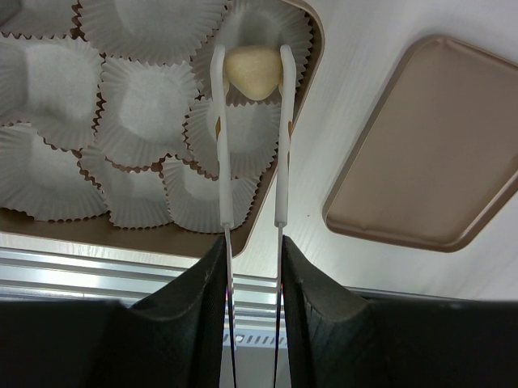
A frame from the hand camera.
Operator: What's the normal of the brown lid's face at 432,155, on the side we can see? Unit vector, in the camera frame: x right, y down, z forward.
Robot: [0.14, 0.58, -0.81]
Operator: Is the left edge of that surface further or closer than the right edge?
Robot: closer
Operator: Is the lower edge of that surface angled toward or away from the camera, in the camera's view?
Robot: away from the camera
